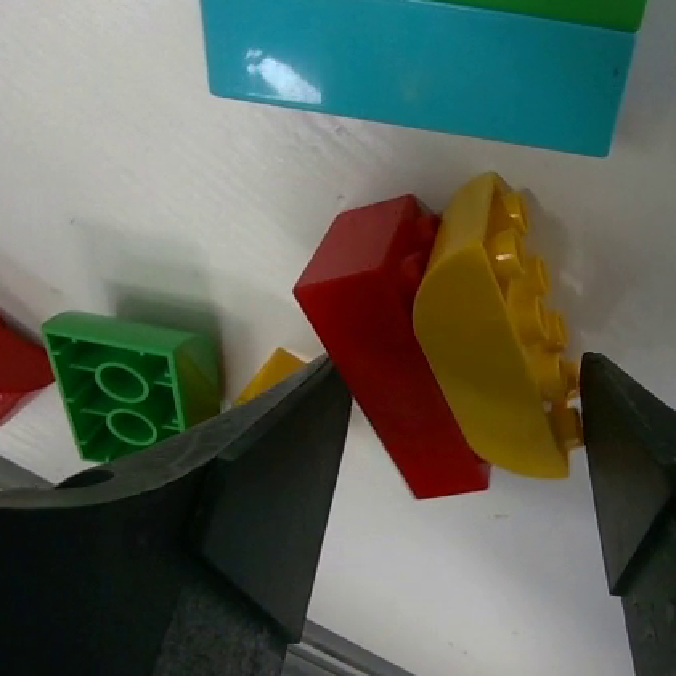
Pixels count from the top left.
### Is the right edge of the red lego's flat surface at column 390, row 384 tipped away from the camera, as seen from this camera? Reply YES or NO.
NO

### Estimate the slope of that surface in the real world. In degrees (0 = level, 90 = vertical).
1 degree

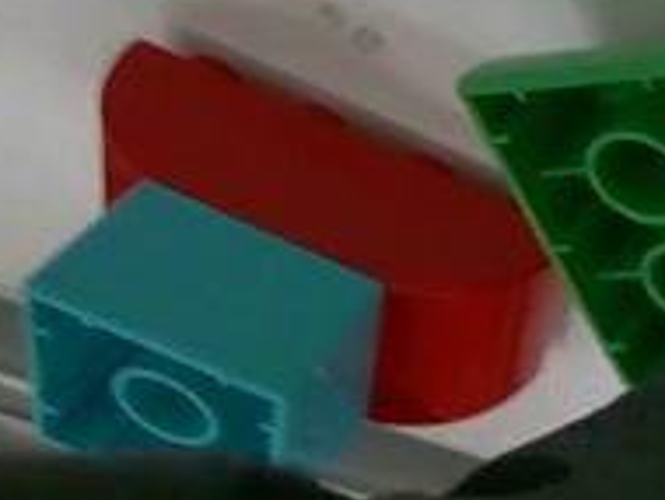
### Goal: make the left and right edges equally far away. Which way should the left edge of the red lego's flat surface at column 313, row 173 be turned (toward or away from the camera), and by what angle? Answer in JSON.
{"turn": "away", "degrees": 2}

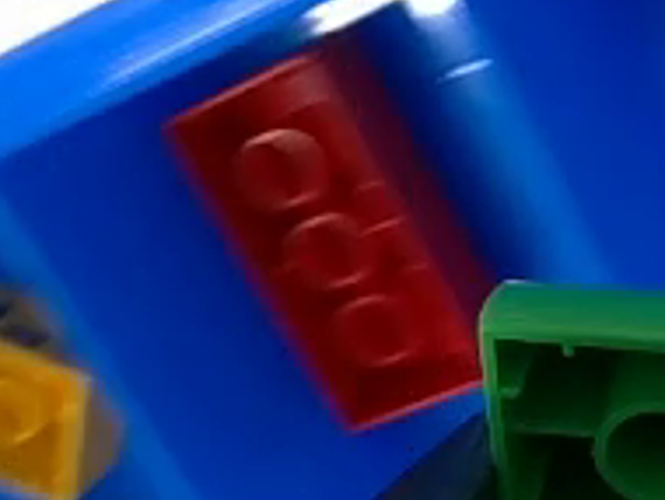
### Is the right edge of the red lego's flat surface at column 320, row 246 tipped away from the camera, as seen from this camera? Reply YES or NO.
NO

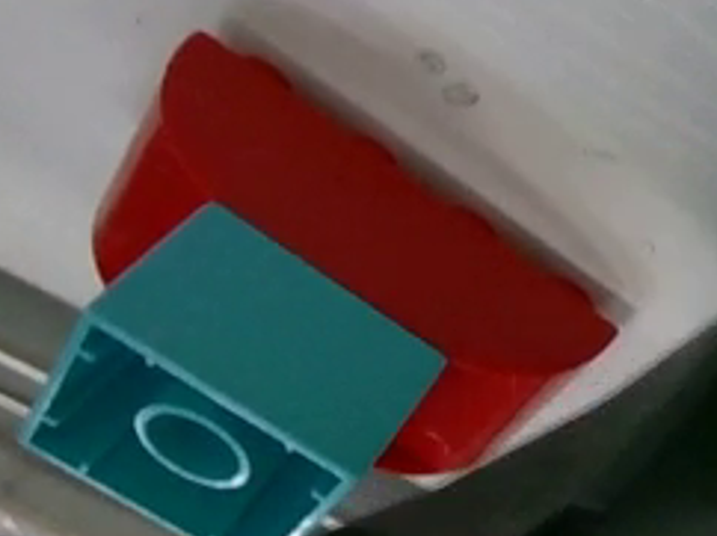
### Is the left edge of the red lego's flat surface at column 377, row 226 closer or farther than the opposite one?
Closer

